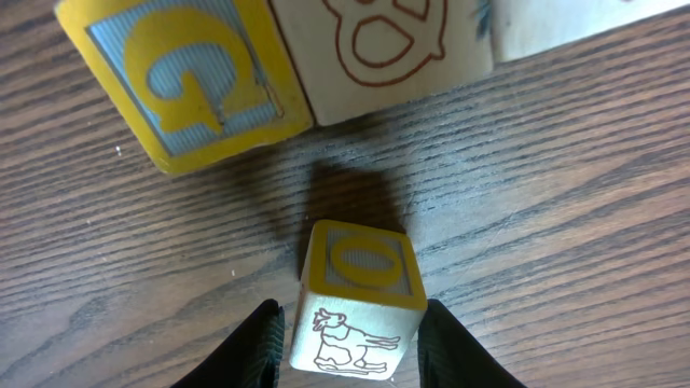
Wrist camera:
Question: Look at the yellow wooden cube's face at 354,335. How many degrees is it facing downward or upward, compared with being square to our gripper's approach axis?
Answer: 0°

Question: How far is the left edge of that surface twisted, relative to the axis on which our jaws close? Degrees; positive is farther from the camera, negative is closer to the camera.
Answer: 0

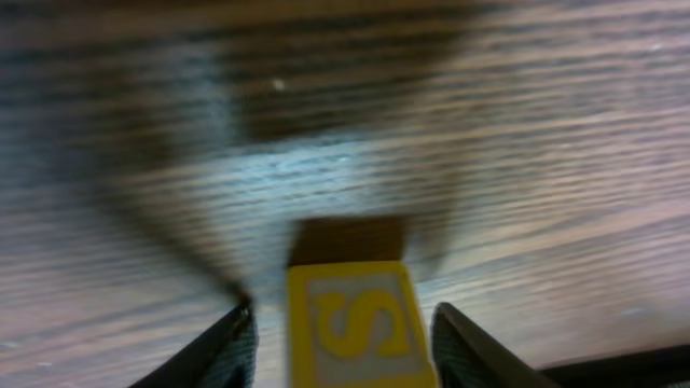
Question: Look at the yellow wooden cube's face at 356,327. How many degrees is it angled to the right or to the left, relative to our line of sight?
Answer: right by 8°

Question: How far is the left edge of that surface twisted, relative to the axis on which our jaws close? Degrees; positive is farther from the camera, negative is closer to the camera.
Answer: -6

